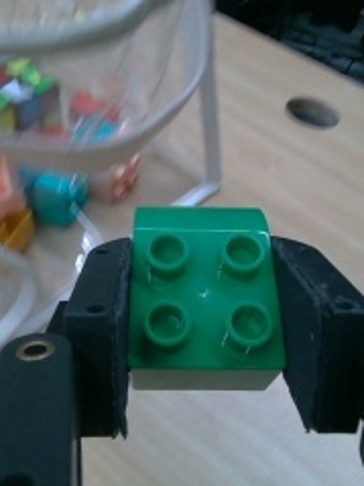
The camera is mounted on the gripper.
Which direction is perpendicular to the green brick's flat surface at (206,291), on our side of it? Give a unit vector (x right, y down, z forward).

(0.05, -0.50, -0.86)

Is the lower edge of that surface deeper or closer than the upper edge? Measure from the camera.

closer

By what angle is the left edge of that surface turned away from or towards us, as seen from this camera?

6° towards us

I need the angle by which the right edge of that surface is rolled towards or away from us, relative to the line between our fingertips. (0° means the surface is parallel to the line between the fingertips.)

1° away from us

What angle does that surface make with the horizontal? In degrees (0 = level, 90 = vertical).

11°

